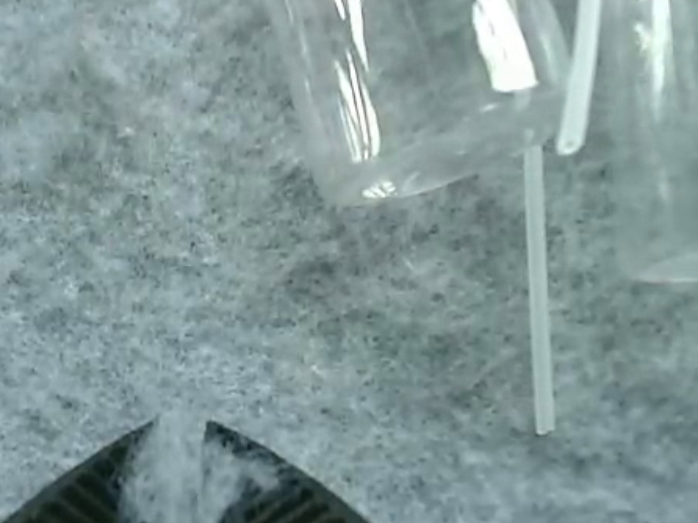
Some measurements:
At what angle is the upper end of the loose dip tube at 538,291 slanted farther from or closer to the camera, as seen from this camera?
7 deg farther from the camera.
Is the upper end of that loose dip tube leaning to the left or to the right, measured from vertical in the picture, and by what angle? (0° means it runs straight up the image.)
2 deg to the left.
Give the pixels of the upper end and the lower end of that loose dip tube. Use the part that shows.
532,146 and 544,434
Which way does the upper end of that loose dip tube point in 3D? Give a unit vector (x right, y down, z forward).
(-0.03, -0.98, 0.18)
